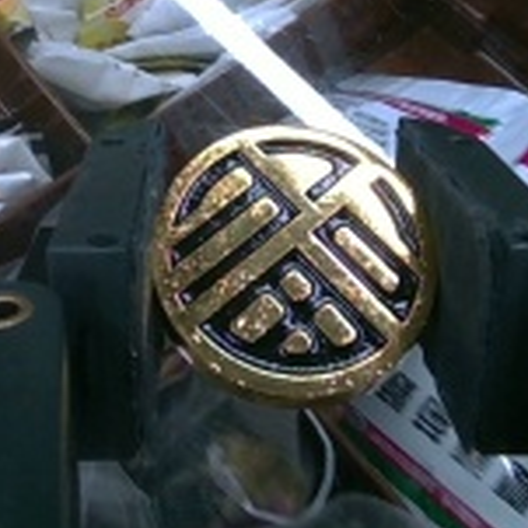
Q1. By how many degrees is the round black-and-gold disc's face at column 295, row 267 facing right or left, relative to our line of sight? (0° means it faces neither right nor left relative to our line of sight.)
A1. Right by 5°

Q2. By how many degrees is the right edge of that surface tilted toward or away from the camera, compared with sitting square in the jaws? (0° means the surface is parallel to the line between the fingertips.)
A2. Toward by 1°

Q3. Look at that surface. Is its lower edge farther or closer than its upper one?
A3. Closer

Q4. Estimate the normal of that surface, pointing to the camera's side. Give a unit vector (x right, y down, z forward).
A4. (0.05, -0.40, -0.92)

